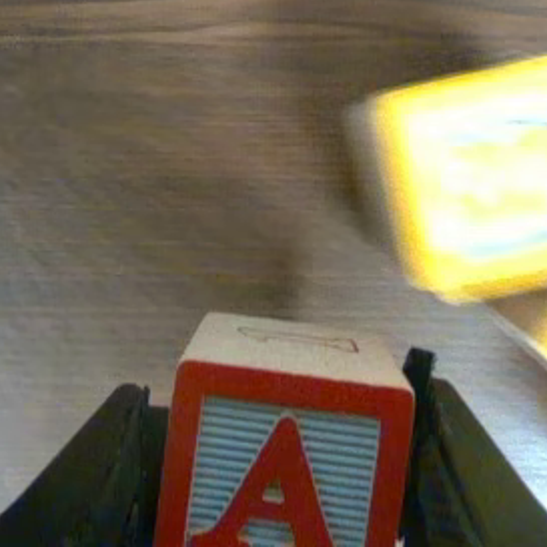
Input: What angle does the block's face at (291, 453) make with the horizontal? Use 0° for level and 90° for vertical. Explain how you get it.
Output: Normal (right, down, forward): x=0.02, y=0.08, z=-1.00
Up: x=0.02, y=0.16, z=-0.99
Result: 5 deg
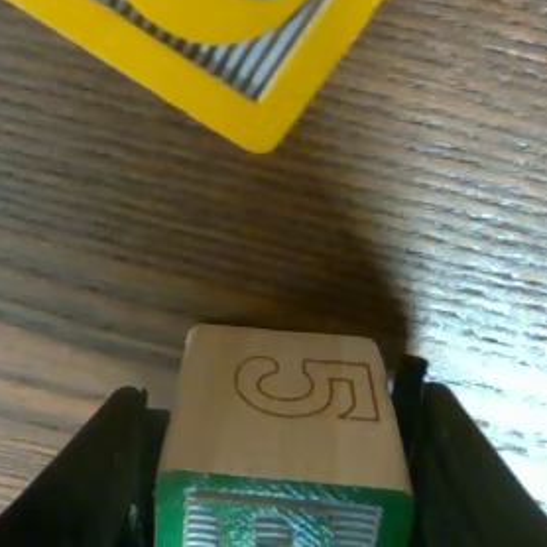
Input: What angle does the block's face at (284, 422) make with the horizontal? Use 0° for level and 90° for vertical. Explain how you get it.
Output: Normal (right, down, forward): x=0.06, y=-0.85, z=-0.52
Up: x=-0.01, y=0.48, z=-0.88
Result: 87 deg
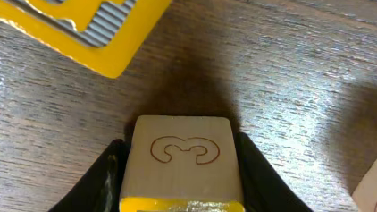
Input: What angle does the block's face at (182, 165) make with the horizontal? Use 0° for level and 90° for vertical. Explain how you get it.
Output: Normal (right, down, forward): x=0.00, y=-0.72, z=-0.69
Up: x=0.04, y=0.59, z=-0.80
Result: 82 deg
